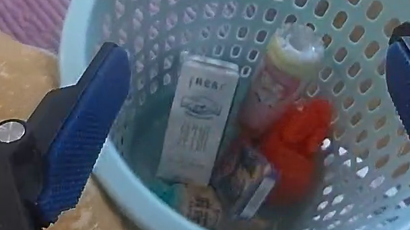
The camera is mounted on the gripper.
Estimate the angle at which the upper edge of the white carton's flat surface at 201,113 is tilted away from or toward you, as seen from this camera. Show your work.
Normal (right, down, forward): [0.03, 0.42, -0.90]
Result: 25 degrees toward
